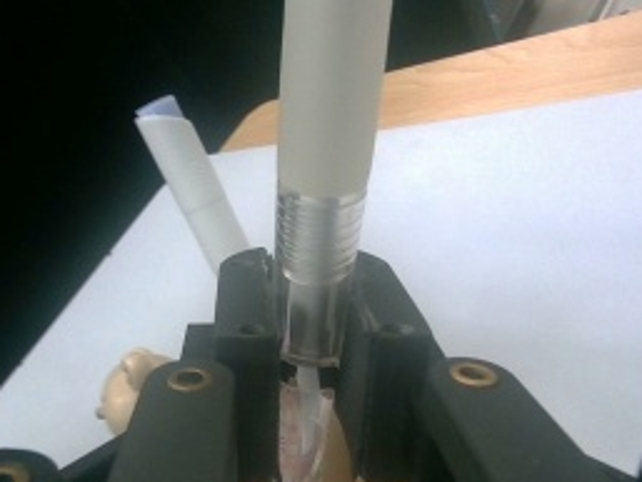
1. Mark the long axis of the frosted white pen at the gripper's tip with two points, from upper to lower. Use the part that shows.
(x=337, y=0) and (x=309, y=364)
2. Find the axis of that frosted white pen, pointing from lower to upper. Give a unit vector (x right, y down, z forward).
[0.07, -0.91, -0.40]
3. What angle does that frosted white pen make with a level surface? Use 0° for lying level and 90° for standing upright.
52 degrees.
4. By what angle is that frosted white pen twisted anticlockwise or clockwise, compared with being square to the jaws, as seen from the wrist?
Clockwise by 1 degree.
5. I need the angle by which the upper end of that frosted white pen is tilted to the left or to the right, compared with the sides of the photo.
Right by 4 degrees.
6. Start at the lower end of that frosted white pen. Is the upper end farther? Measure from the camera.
No.
